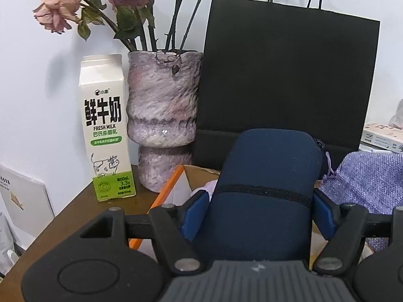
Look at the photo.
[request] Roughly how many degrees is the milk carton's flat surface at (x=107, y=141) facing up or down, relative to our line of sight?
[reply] 19° down.
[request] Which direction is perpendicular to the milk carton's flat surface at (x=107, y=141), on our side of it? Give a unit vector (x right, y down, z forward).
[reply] x=0.39, y=0.36, z=-0.84
